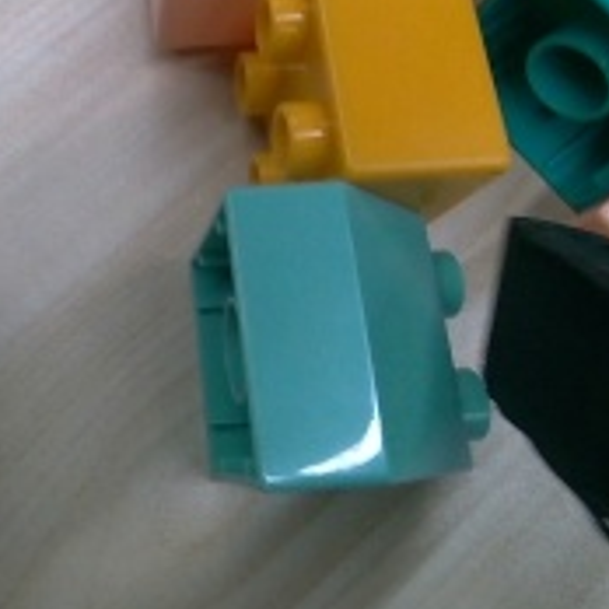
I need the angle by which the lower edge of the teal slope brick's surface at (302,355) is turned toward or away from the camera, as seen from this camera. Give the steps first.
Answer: Normal (right, down, forward): [0.23, -0.15, -0.96]
Result: 5 deg toward the camera
